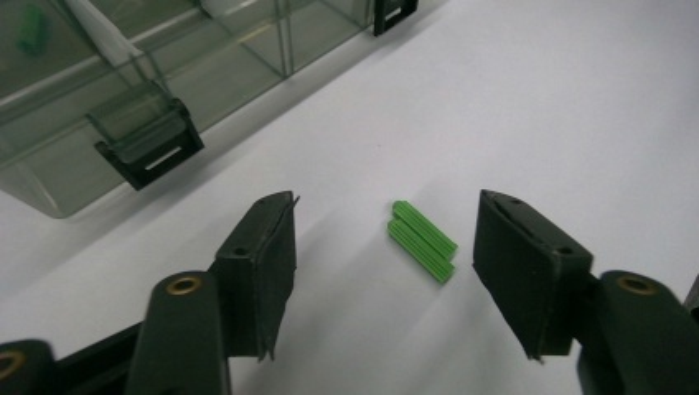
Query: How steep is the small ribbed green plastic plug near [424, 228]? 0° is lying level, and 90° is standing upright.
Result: 2 degrees.
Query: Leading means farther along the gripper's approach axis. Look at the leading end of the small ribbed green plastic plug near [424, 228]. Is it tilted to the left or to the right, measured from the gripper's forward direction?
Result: To the left.
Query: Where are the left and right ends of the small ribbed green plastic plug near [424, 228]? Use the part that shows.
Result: [395, 202] and [454, 255]
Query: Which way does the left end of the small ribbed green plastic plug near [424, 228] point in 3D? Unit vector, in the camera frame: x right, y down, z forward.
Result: [-0.70, -0.64, 0.32]
